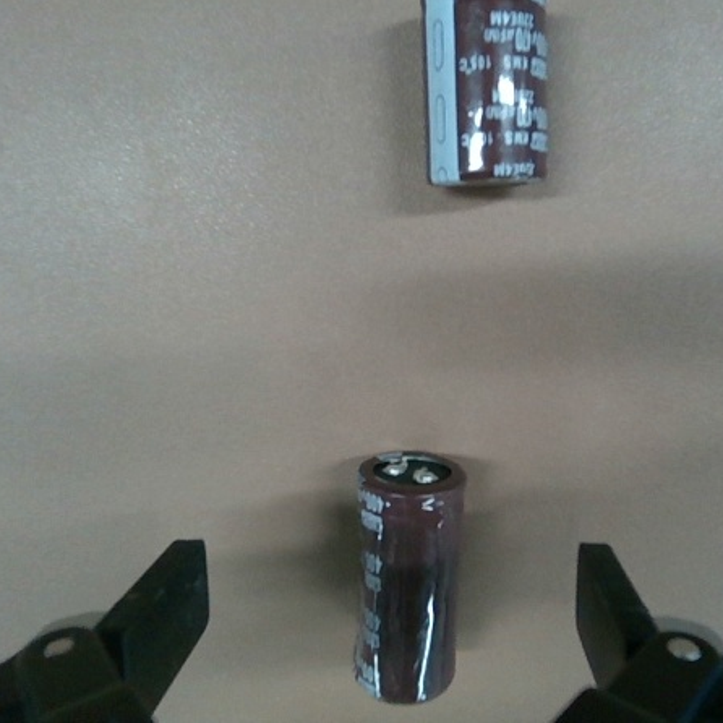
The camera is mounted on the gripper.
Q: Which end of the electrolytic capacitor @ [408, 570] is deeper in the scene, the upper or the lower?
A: lower
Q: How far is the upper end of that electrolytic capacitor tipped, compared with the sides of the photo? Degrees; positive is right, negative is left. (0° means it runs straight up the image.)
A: 2
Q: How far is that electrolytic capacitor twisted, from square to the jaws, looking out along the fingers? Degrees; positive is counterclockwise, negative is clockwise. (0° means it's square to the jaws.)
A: -3
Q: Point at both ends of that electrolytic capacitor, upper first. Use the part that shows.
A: [412, 451] and [403, 704]
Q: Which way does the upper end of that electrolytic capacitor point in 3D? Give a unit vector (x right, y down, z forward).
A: [0.02, -0.98, -0.21]
